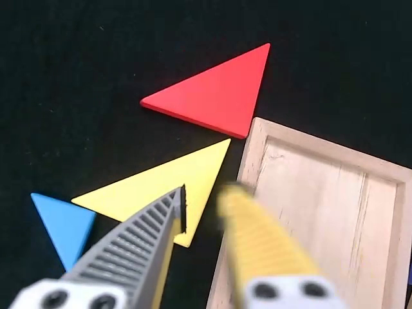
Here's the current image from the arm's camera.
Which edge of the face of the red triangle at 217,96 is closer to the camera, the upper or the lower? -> The lower edge.
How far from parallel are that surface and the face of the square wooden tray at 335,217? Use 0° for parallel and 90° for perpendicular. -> 1 degree.
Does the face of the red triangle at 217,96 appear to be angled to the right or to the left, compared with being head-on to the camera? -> To the right.
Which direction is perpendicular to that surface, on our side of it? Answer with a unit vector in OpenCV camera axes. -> (0.19, -0.14, -0.97)
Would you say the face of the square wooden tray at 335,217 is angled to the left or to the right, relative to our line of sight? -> To the right.
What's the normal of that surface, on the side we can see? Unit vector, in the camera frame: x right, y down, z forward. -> (0.19, -0.16, -0.97)
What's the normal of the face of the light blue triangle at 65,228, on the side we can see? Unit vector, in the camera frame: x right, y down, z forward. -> (0.17, -0.12, -0.98)
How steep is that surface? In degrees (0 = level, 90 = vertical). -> 2 degrees.
